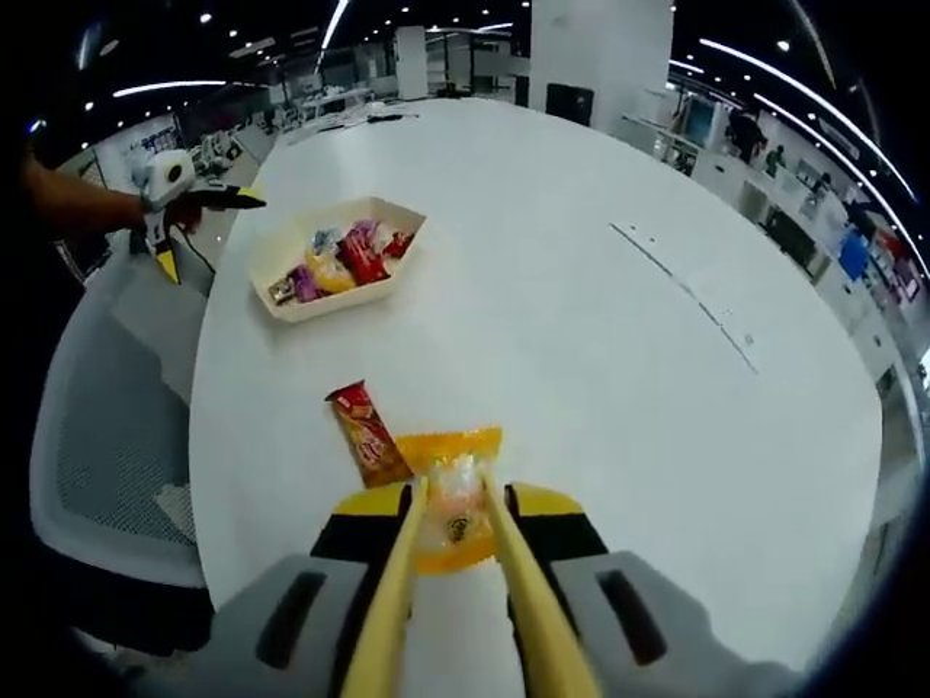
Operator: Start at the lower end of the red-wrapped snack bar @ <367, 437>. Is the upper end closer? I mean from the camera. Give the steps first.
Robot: Ends: upper <345, 387>; lower <392, 485>
Axis, lower to upper (right, down, forward): (-0.53, -0.70, 0.48)
Result: Nope
